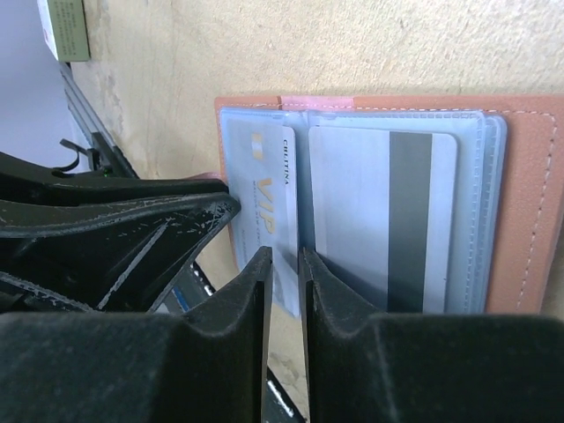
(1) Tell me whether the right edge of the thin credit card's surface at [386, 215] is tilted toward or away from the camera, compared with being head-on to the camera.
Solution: toward
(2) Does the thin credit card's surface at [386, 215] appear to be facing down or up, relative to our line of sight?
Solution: down
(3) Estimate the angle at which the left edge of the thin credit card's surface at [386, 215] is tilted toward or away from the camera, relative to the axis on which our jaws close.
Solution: 53 deg away
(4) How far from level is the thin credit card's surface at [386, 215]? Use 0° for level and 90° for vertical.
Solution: 2 deg
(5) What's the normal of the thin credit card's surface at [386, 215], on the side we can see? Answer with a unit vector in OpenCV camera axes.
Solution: [-0.81, 0.24, -0.53]
